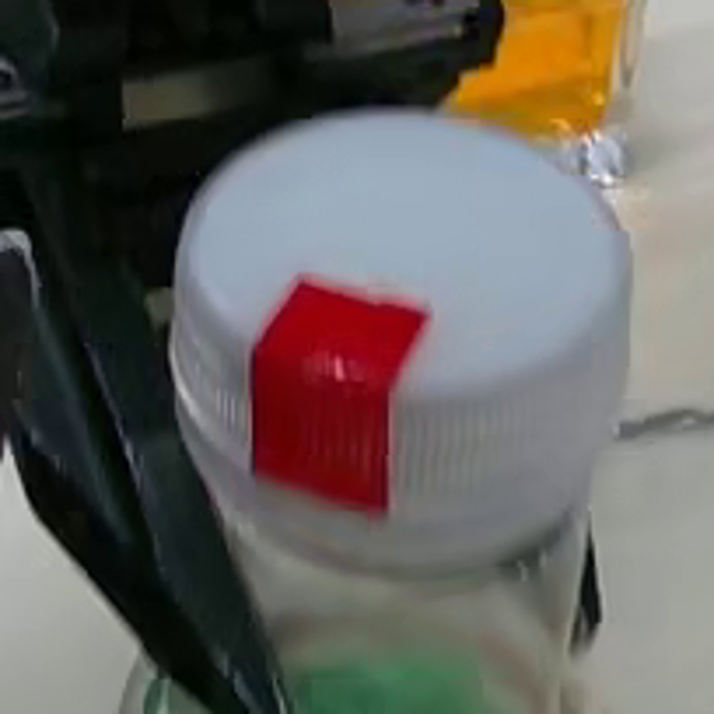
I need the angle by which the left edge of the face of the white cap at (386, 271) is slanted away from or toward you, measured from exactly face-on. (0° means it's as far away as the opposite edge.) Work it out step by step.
Normal (right, down, forward): [0.03, -0.68, -0.73]
Result: toward me by 4°

